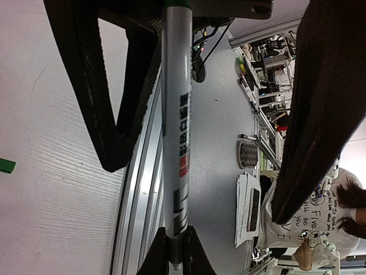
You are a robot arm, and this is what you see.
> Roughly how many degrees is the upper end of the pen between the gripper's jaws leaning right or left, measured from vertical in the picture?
0°
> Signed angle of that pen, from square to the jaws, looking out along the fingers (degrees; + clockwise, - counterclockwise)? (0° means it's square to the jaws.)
1
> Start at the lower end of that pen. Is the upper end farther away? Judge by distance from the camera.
No
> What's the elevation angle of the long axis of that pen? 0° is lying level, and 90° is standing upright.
19°
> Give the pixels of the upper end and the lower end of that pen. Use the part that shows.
(x=177, y=0) and (x=175, y=270)
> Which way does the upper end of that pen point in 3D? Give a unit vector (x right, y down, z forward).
x=0.02, y=-0.95, z=-0.32
